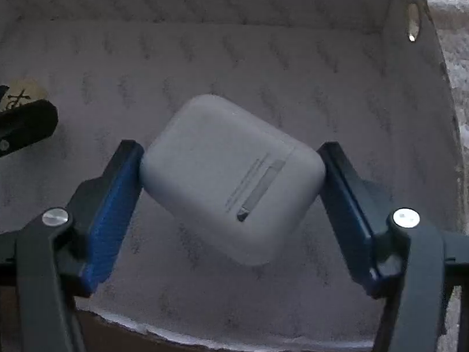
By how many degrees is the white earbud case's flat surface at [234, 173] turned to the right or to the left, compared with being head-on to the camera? 10 degrees left.
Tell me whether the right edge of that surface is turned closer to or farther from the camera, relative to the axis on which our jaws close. Closer.
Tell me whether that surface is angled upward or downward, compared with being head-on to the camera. Up.
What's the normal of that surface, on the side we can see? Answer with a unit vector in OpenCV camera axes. x=-0.17, y=-0.29, z=-0.94
